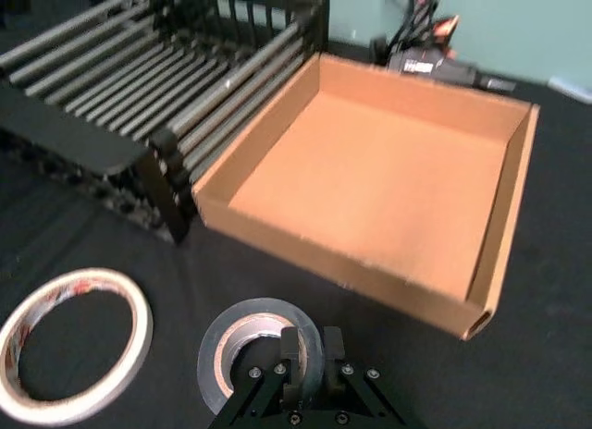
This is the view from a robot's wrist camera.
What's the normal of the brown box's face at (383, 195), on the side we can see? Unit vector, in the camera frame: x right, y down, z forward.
(-0.04, -0.63, -0.78)

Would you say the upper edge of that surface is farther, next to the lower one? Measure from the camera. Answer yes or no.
yes

